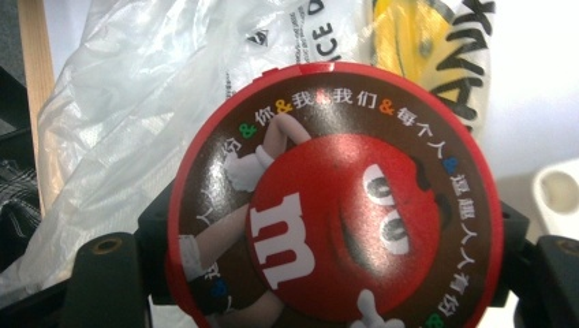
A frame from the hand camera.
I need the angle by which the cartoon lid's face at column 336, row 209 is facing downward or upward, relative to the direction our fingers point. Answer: upward by 23°
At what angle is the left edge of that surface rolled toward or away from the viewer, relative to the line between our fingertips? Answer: toward the viewer by 1°
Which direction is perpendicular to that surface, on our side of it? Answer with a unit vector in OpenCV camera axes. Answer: (0.02, -0.09, -1.00)
